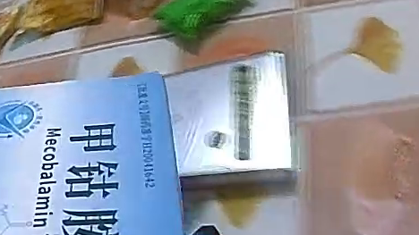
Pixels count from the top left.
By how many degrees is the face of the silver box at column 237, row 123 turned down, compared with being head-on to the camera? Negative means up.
-26
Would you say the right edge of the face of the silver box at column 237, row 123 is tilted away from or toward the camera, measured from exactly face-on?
toward
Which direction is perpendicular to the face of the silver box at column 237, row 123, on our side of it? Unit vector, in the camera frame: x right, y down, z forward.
(-0.31, -0.44, -0.84)
